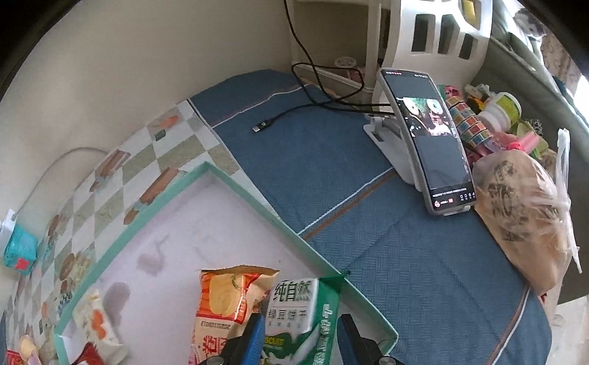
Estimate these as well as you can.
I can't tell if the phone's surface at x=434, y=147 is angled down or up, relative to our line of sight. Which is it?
Up.
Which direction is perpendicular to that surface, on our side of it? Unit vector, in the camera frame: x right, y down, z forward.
x=0.04, y=-0.21, z=-0.98
